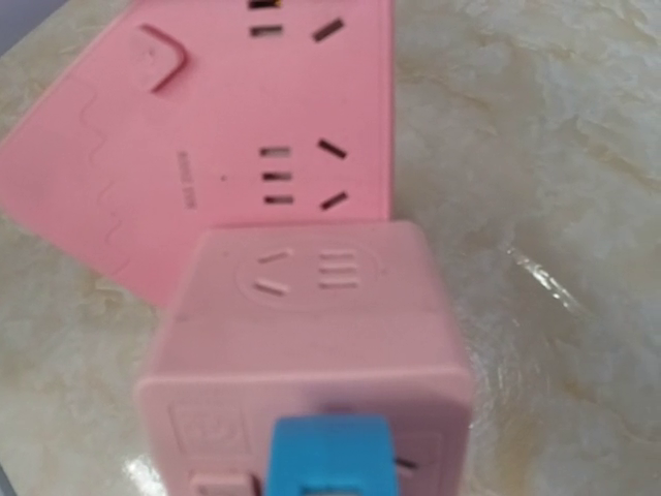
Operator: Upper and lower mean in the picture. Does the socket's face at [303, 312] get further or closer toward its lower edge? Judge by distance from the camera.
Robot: Closer.
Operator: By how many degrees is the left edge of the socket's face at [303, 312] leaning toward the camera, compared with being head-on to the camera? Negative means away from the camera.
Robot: -5
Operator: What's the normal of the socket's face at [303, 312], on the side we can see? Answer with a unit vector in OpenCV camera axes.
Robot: x=-0.02, y=-0.88, z=-0.47
